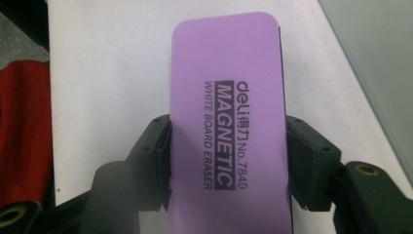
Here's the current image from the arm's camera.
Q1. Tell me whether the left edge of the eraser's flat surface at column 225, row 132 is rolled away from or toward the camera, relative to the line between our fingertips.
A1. Away

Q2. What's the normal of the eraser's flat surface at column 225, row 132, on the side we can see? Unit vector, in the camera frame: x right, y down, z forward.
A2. (-0.19, -0.15, -0.97)

